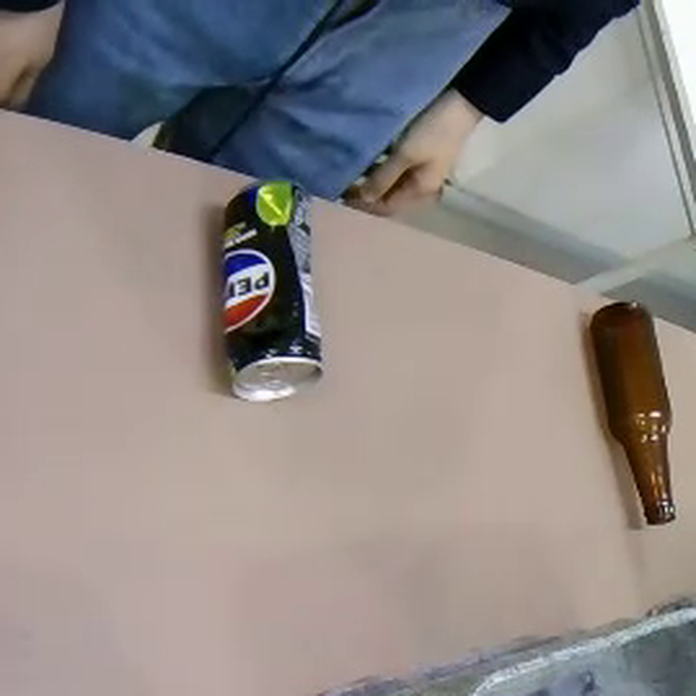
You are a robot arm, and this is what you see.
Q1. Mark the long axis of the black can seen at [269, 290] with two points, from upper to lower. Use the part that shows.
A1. [269, 181] and [275, 399]

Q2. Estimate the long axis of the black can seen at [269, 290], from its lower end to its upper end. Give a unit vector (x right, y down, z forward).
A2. [-0.10, -0.94, 0.33]

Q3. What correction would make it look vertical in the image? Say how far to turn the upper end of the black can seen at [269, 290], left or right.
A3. Turn it right by 2 degrees

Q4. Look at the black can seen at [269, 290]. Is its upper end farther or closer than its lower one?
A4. Farther

